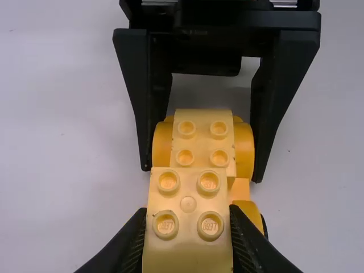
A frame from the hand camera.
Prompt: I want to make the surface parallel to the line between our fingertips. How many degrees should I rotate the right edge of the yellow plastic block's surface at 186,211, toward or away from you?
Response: turn it away from me by 2°

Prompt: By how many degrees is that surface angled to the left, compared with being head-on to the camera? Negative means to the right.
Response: 3

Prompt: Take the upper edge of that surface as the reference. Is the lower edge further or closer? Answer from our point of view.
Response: closer

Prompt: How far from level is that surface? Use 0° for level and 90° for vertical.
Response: 0°

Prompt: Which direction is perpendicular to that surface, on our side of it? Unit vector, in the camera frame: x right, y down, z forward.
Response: (-0.06, -0.50, -0.86)

